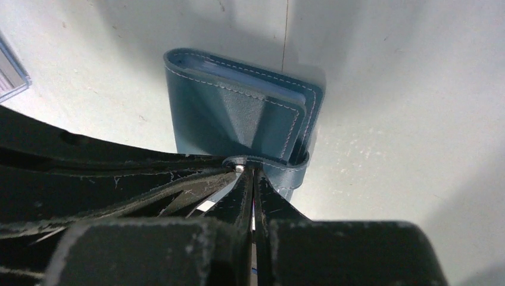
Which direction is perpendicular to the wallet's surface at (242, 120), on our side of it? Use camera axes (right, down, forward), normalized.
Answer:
[-0.33, 0.62, -0.72]
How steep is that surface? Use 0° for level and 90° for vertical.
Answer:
3 deg
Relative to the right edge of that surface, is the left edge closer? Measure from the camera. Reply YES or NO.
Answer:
NO
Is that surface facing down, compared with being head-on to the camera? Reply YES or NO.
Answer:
YES
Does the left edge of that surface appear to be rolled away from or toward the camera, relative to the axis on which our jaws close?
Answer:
Away from the camera
